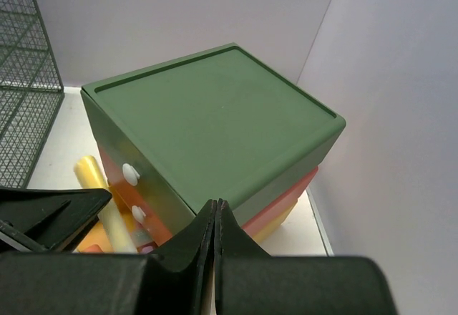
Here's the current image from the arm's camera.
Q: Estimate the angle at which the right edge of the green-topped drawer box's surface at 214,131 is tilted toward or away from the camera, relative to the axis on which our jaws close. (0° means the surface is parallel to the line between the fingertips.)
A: 9 degrees away
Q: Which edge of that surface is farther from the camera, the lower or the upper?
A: upper
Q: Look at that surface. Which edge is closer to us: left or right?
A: left
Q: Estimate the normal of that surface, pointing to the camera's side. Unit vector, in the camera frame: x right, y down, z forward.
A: x=0.17, y=-0.67, z=-0.72
